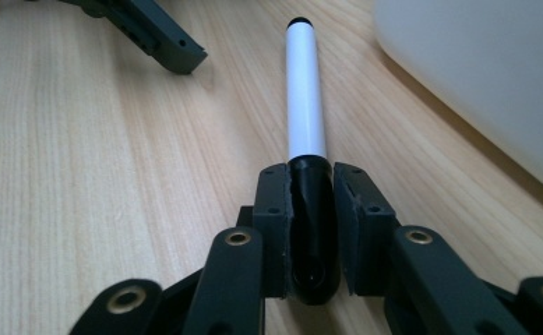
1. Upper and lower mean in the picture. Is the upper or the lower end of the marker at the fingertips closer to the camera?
Lower.
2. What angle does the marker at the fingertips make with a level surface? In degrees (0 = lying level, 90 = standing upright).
0 degrees.
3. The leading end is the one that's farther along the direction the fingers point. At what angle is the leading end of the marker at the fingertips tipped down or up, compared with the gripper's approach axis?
Up by 40 degrees.
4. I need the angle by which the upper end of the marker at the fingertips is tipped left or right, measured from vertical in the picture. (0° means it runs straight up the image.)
Left by 4 degrees.
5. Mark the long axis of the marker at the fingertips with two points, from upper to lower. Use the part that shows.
column 298, row 17 and column 319, row 303
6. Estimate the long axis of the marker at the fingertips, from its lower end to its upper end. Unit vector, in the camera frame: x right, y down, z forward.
(0.01, -0.85, 0.53)
